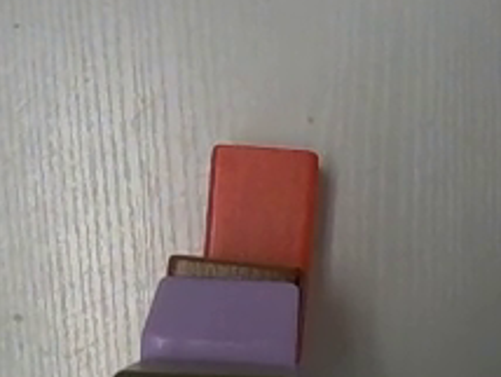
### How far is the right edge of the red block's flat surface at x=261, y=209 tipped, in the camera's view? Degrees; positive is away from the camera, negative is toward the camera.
-1

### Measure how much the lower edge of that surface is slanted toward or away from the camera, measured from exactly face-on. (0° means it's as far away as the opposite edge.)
5 deg toward.

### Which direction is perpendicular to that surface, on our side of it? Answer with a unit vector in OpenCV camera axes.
[-0.03, -0.11, -0.99]

